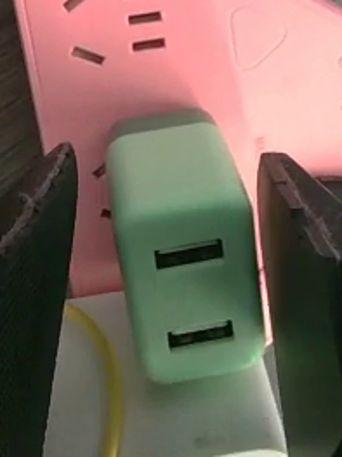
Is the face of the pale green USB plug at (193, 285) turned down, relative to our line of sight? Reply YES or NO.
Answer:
YES
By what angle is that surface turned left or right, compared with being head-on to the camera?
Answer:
7 degrees right
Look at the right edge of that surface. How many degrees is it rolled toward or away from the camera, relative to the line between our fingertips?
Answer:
5 degrees away from the camera
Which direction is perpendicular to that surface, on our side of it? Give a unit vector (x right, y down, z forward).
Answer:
[0.08, 0.34, -0.94]
